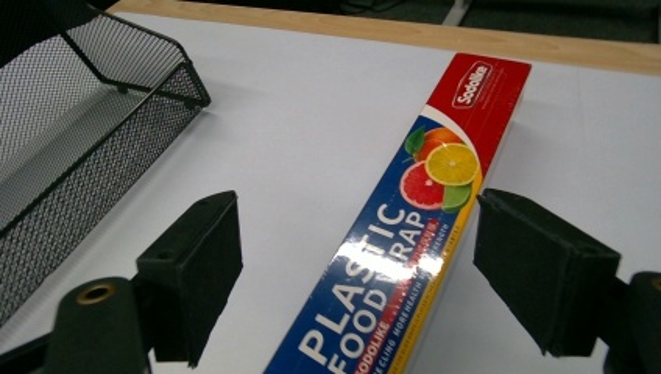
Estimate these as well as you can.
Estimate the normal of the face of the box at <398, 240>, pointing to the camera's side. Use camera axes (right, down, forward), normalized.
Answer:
(-0.18, -0.59, -0.79)
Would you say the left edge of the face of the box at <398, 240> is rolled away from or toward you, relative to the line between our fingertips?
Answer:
away
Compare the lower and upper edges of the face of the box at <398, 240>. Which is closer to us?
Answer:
lower
